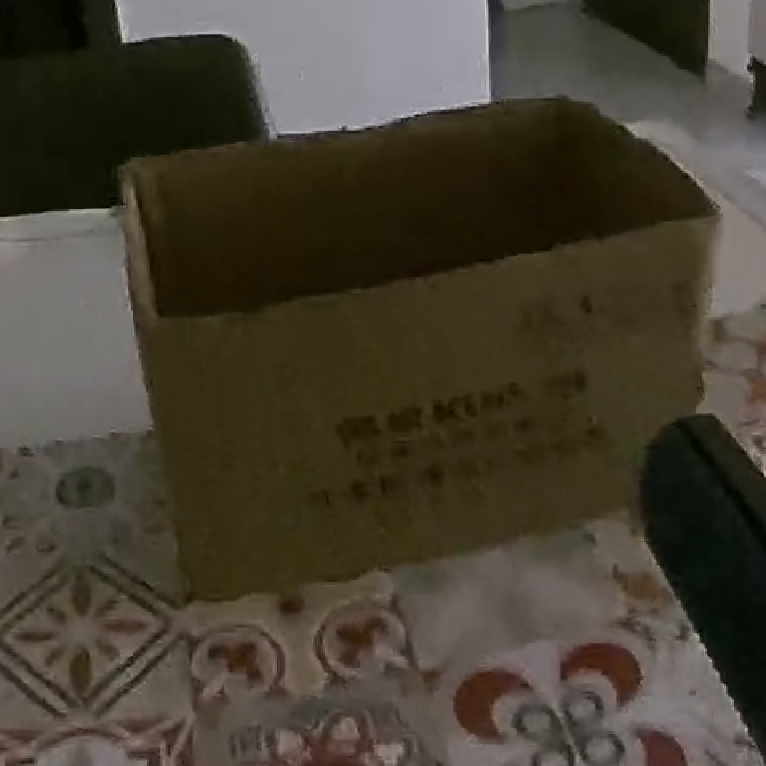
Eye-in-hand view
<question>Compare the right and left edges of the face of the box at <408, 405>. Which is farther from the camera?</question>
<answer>right</answer>
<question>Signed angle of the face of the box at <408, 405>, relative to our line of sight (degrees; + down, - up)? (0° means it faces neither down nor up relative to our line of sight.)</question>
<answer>40</answer>
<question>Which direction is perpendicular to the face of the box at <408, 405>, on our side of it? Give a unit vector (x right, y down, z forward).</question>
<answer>(0.25, 0.60, -0.76)</answer>
